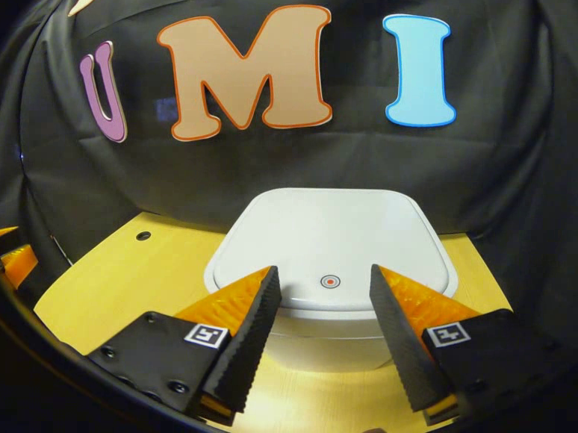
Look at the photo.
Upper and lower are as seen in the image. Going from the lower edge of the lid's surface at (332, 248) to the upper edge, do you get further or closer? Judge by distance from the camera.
Further
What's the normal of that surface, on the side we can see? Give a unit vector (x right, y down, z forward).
x=-0.07, y=-0.81, z=-0.58
